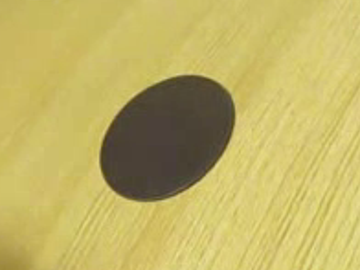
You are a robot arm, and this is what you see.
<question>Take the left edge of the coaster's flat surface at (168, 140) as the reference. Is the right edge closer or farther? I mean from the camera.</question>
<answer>Closer.</answer>
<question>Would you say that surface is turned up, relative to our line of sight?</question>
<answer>Yes.</answer>
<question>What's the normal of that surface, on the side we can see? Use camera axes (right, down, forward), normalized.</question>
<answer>x=-0.48, y=-0.57, z=-0.66</answer>
